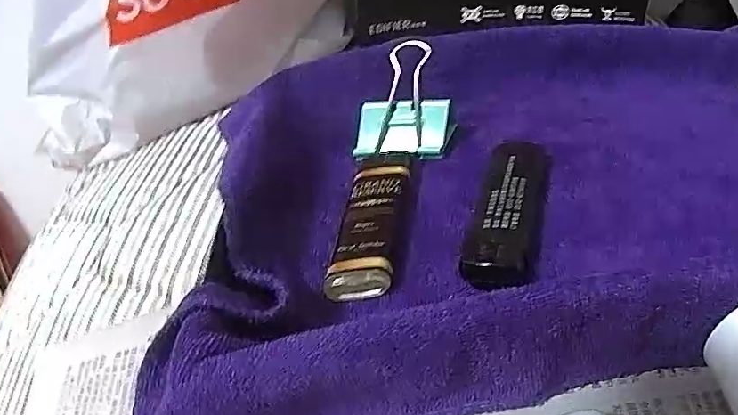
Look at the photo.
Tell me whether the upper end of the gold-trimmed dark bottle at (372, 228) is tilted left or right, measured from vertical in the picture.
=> right
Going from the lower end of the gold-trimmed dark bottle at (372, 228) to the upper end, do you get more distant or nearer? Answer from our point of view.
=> more distant
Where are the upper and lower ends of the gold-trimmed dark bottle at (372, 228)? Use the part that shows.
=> (395, 150) and (353, 307)
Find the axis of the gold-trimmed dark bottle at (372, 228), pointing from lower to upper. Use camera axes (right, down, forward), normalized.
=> [0.16, -0.61, 0.78]
